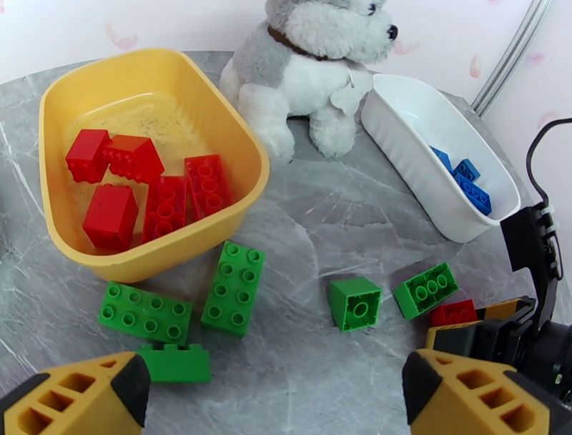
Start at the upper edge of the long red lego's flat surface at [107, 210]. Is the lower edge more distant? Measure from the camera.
Nope
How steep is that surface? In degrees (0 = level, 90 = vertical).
3°
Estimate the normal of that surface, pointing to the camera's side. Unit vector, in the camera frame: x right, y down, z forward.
x=0.21, y=-0.51, z=-0.83
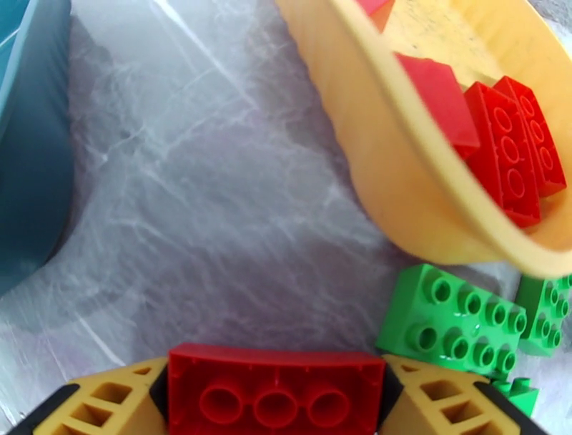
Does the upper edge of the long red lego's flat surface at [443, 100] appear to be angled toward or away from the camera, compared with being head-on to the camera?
Away
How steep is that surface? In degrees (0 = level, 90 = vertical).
3°
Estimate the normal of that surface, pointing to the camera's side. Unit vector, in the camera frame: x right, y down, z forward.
x=0.04, y=-0.24, z=-0.97
